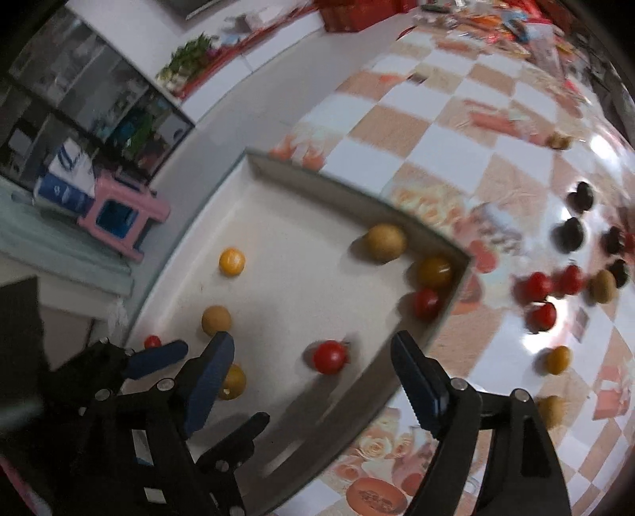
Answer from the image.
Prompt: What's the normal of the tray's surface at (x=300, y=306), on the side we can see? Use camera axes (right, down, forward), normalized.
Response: (-0.28, -0.33, -0.90)

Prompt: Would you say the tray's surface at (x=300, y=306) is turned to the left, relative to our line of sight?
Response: yes

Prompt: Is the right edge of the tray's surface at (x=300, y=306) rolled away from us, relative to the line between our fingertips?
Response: no

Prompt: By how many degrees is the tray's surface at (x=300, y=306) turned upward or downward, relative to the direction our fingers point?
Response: up by 32 deg

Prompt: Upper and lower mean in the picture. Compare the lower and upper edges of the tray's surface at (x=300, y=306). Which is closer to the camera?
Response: lower

